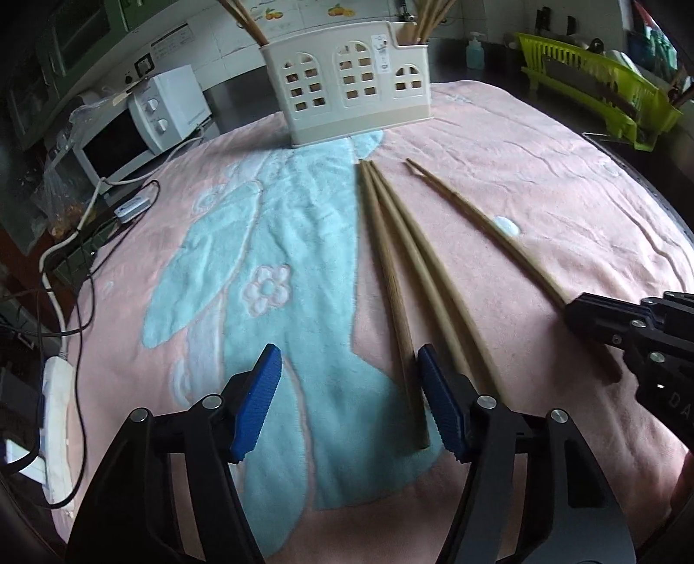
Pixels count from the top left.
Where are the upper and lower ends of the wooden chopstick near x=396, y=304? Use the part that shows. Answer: x=360, y=160 and x=423, y=448
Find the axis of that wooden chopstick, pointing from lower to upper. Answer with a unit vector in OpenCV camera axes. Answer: [-0.08, -0.79, 0.60]
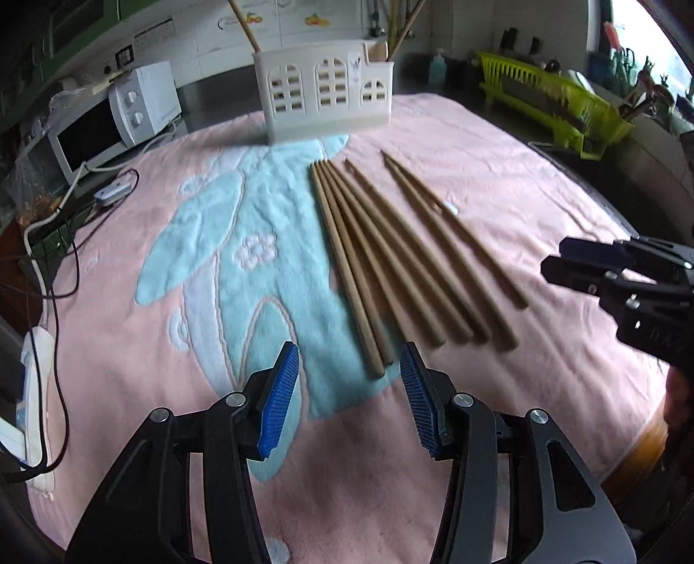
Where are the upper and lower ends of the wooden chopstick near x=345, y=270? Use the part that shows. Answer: x=311, y=164 and x=379, y=376
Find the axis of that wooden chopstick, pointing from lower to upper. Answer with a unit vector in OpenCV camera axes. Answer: [-0.24, -0.76, 0.60]
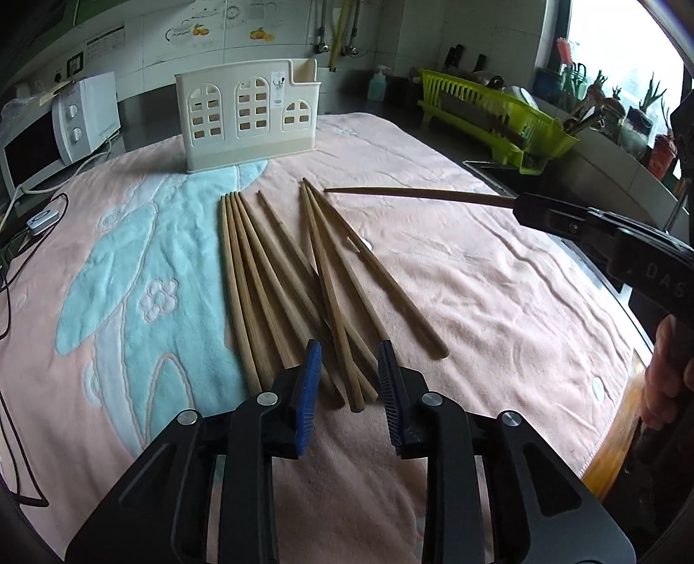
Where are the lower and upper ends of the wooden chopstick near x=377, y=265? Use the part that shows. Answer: x=447, y=356 and x=304, y=178
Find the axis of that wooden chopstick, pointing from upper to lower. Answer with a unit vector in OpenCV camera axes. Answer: [0.47, 0.70, -0.54]
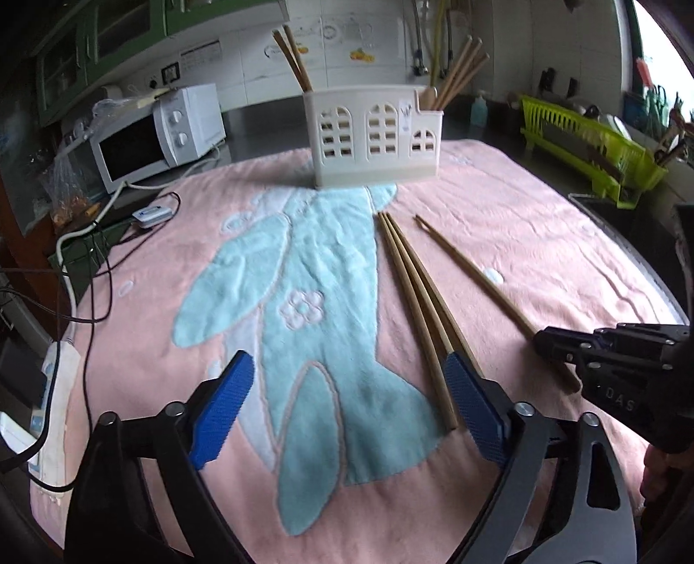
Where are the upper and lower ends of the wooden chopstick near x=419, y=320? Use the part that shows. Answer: x=379, y=212 and x=452, y=429
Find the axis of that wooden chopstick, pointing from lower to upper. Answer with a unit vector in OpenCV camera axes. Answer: [-0.10, -0.70, 0.71]
